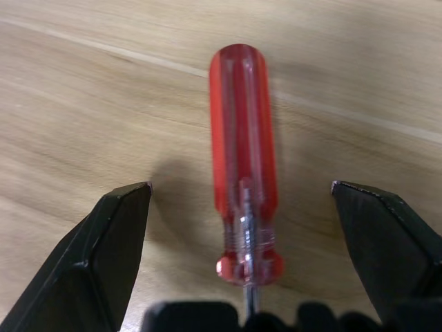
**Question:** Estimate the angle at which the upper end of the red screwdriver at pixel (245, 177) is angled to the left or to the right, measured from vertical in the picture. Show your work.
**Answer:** Ends: upper (235, 44); lower (255, 315)
Result: 4 degrees to the left.

